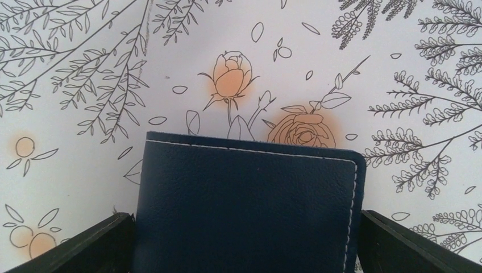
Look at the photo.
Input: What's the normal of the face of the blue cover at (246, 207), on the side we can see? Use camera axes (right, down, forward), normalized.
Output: (-0.07, 0.01, -1.00)
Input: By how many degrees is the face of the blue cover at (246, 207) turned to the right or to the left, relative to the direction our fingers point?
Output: 2° left
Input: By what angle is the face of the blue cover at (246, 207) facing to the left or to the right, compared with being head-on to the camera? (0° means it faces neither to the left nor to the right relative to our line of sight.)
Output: 3° left
